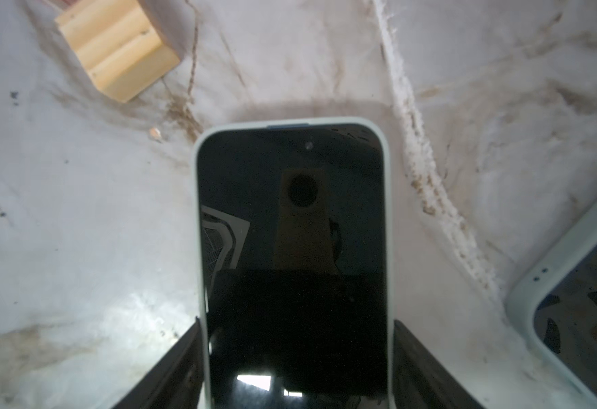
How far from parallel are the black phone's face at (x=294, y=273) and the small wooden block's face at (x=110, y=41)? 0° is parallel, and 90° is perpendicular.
5 degrees.
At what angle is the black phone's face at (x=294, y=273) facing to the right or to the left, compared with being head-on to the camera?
Left by 4 degrees.
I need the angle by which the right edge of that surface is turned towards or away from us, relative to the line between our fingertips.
Towards by 3 degrees.
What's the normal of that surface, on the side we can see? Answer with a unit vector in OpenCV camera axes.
(-0.04, 0.01, -1.00)
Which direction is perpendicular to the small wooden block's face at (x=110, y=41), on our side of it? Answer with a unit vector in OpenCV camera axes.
(-0.05, 0.09, -0.99)
